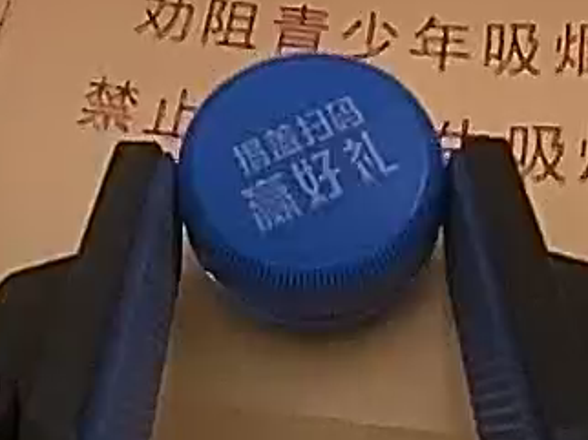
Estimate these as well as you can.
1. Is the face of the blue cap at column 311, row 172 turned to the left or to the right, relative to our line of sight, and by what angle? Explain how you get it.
Normal (right, down, forward): [-0.04, -0.31, -0.95]
Result: Left by 2°.
